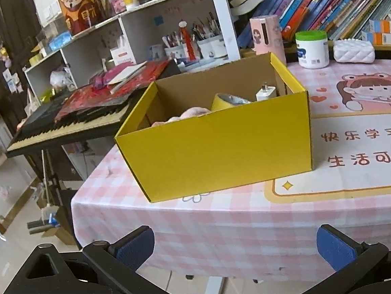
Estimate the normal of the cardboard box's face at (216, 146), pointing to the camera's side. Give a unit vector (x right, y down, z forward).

[-0.07, 0.56, -0.83]

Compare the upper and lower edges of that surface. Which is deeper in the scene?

Lower

